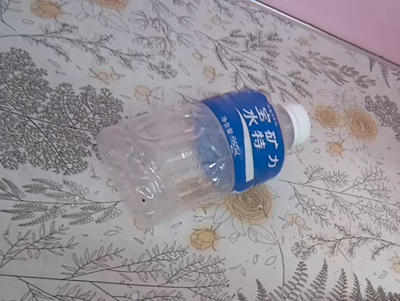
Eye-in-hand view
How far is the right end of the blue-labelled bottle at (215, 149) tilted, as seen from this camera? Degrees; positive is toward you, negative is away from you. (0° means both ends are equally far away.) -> -28
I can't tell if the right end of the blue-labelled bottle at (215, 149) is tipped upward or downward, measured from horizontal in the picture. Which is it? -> upward
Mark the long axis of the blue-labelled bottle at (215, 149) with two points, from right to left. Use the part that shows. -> (307, 112) and (116, 188)
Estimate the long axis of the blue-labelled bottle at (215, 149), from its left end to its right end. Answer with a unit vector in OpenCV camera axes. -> x=0.84, y=-0.35, z=0.42
